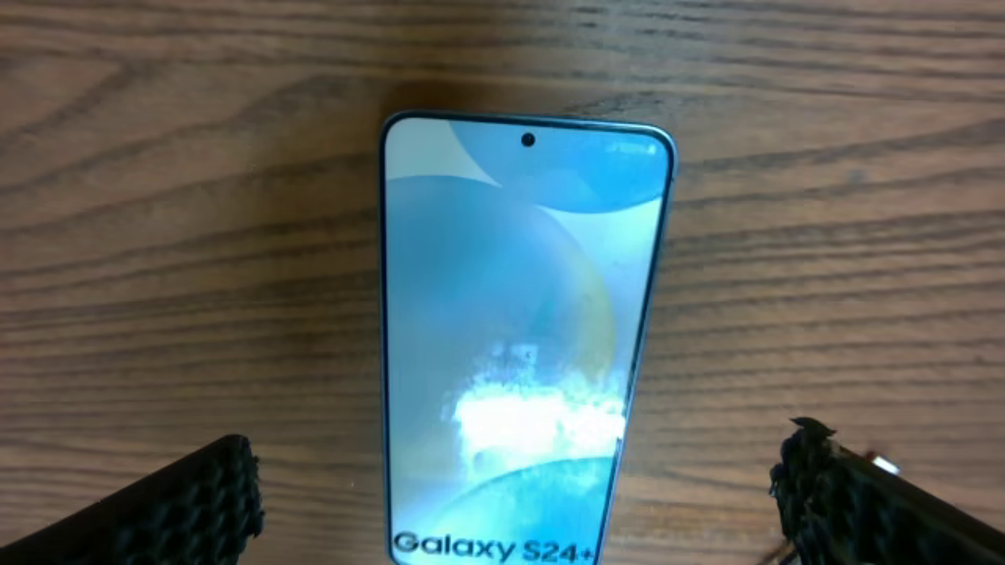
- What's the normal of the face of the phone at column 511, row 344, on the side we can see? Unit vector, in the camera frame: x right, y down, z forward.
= [-0.02, 0.37, -0.93]
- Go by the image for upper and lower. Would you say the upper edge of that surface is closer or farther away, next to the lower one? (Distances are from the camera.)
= closer
